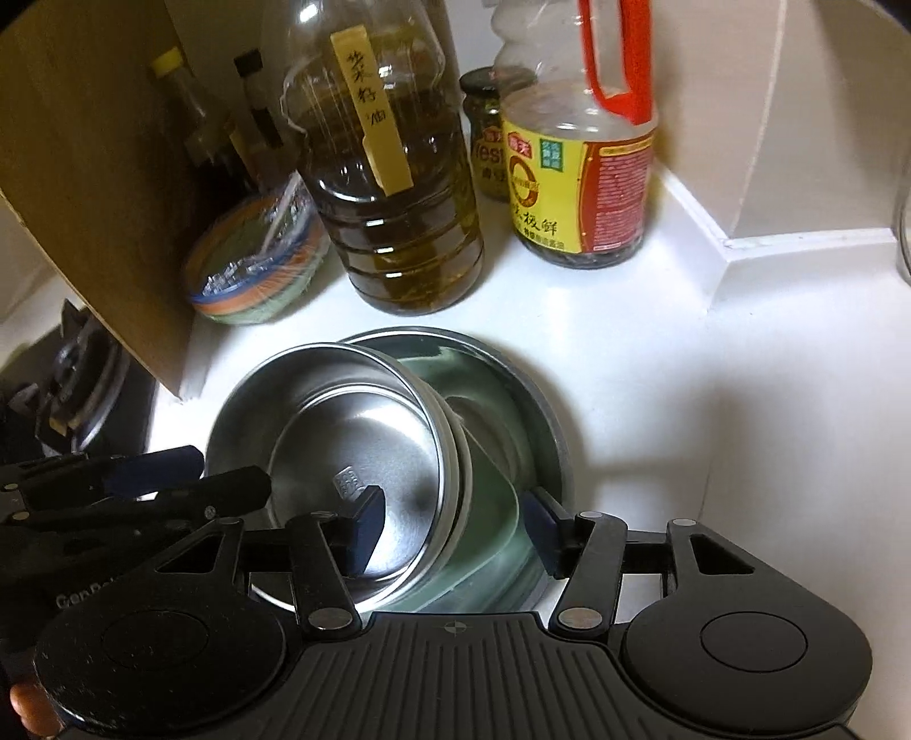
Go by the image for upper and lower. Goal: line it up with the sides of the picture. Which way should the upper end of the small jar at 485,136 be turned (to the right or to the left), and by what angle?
Turn it 8° right.
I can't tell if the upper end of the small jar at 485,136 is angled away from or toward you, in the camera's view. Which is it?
Toward.
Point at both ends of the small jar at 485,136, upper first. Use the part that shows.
476,68 and 494,204
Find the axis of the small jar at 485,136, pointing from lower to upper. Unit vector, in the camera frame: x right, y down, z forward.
x=-0.15, y=-0.59, z=-0.80
